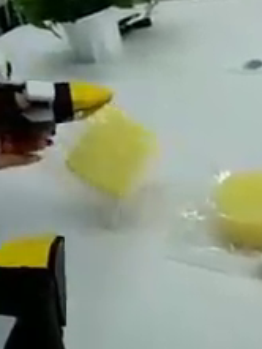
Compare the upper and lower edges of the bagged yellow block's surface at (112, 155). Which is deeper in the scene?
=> the upper edge
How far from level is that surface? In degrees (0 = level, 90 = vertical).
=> 47 degrees
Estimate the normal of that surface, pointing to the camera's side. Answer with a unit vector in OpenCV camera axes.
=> x=0.00, y=-0.10, z=-1.00
